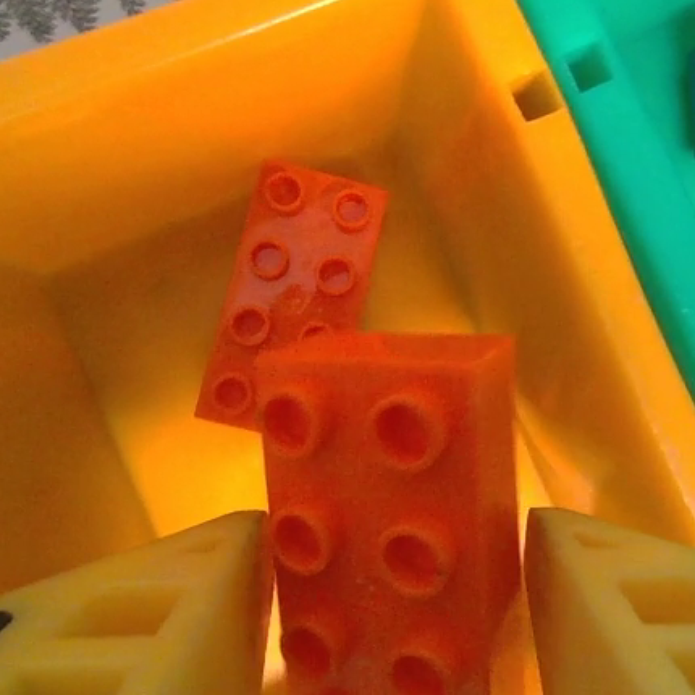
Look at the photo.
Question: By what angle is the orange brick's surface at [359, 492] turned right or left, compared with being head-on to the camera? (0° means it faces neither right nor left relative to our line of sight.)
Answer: left by 21°

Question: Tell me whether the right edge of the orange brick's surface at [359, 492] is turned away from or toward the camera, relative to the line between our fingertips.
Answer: toward the camera

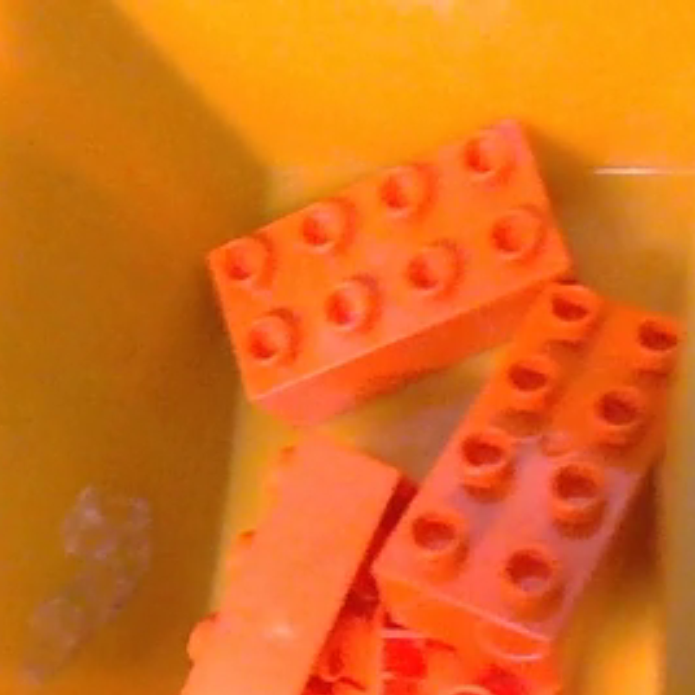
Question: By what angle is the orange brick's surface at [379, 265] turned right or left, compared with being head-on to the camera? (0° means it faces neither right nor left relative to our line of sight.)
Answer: left by 22°

